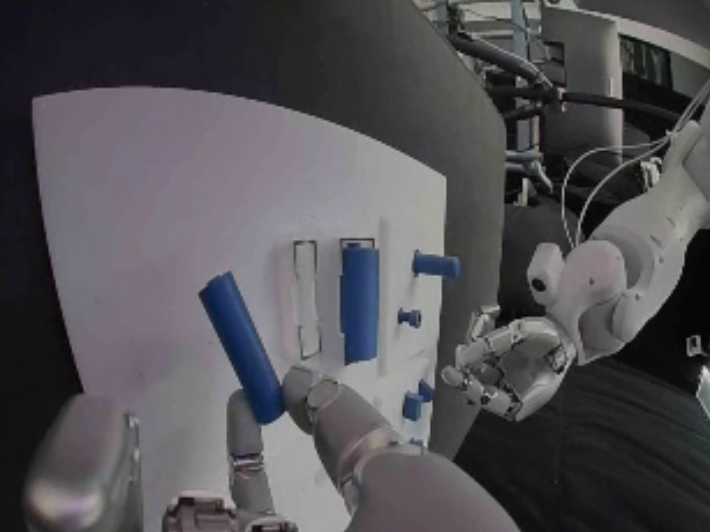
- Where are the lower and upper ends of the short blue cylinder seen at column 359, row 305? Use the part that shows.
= column 358, row 362 and column 360, row 246
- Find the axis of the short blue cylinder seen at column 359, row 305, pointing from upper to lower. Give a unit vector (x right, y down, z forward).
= (-0.01, 1.00, 0.06)
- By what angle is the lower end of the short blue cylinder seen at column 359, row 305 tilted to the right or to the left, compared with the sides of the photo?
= 1 deg to the left
